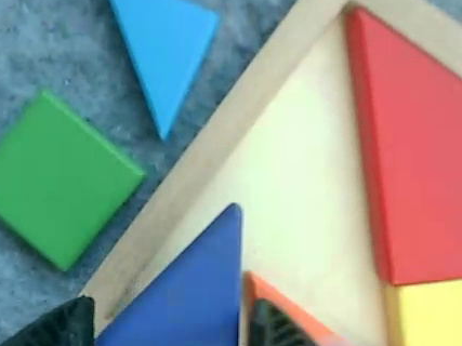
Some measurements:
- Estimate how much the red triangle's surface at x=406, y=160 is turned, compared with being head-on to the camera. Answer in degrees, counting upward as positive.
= 4
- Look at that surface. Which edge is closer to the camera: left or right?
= Left
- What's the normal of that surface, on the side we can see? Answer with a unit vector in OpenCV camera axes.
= (0.09, -0.05, -0.99)
